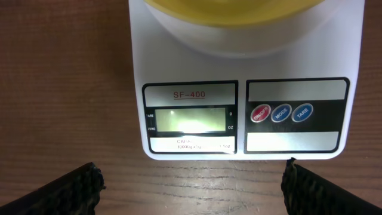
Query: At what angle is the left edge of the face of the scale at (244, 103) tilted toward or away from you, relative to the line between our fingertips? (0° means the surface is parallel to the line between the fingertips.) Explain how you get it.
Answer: Normal (right, down, forward): (-0.08, 0.25, -0.97)
Line between the fingertips: (1.00, 0.01, -0.01)
Result: away by 4 degrees
